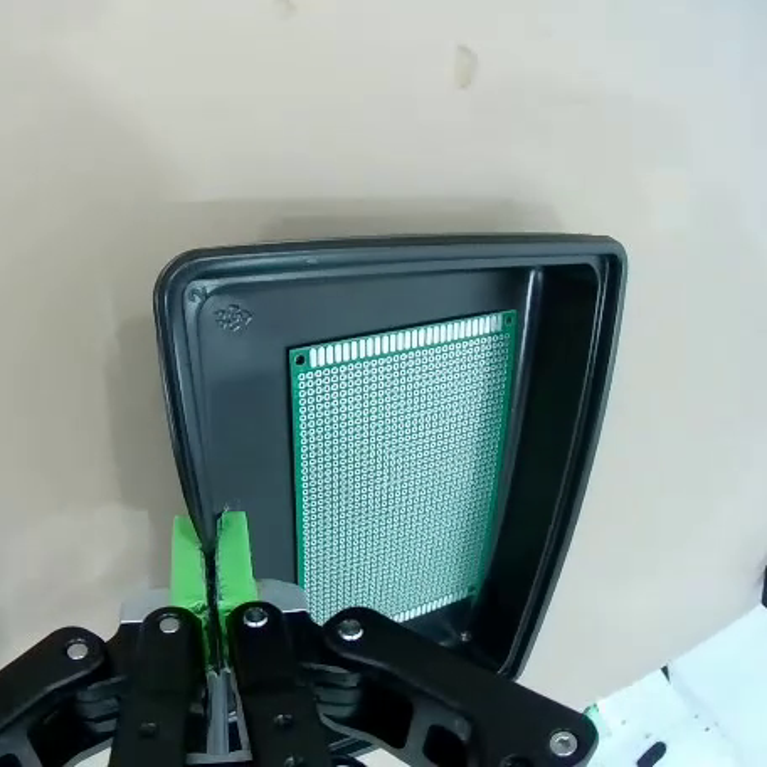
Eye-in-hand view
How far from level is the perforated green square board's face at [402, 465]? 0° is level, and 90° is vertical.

5°

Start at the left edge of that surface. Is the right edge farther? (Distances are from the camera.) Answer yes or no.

yes

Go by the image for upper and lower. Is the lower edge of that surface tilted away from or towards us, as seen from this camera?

away

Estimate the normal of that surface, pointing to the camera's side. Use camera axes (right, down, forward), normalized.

(0.48, 0.36, -0.80)

